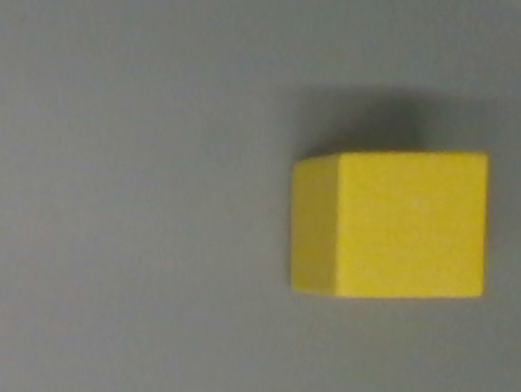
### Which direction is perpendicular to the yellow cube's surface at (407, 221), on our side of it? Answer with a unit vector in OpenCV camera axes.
x=0.29, y=-0.03, z=-0.96

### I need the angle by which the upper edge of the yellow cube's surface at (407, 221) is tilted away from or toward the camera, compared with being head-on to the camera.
0°

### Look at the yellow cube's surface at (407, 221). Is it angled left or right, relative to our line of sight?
Right

